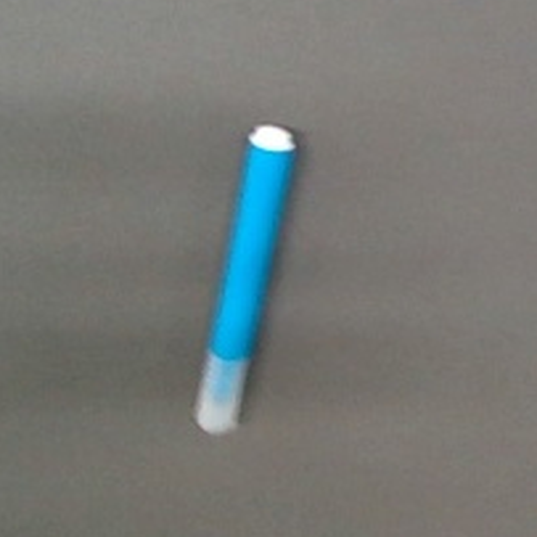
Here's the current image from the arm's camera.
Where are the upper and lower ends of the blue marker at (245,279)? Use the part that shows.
(277,127) and (213,433)
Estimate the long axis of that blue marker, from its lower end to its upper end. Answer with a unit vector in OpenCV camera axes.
(0.19, -0.88, -0.43)
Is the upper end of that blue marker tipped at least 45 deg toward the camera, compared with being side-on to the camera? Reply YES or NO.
NO
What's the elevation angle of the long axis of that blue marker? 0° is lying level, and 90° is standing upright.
2 deg
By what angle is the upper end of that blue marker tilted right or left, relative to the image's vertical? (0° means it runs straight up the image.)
12 deg right
